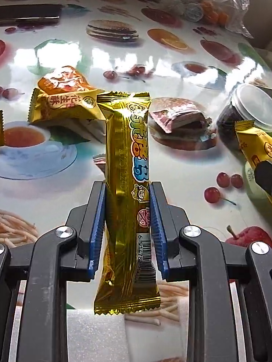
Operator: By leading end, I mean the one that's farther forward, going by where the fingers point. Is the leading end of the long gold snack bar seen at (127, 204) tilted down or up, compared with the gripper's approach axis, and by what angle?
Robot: 51° up
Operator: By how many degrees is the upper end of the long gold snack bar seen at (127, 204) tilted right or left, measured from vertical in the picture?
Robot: 0°
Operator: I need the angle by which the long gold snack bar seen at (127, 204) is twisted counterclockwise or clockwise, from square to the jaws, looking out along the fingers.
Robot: 1° clockwise
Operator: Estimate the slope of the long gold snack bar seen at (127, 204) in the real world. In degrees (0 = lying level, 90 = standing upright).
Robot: 13°
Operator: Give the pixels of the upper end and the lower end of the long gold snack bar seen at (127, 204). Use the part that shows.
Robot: (128, 92) and (126, 314)
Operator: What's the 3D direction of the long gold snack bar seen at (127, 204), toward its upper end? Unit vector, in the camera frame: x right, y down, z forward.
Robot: (-0.01, -0.98, 0.19)
